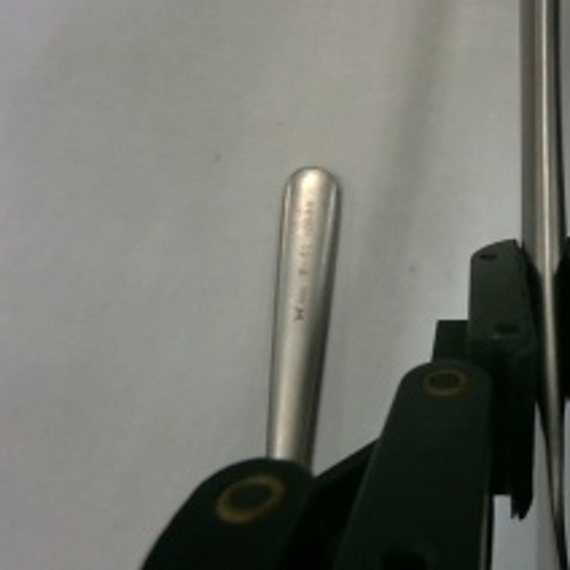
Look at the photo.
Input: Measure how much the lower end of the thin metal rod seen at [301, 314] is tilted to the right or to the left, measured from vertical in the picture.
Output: 4° to the left
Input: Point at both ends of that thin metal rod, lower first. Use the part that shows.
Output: [290, 469] and [312, 167]
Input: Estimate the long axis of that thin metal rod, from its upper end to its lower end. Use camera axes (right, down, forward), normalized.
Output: x=-0.06, y=1.00, z=-0.02
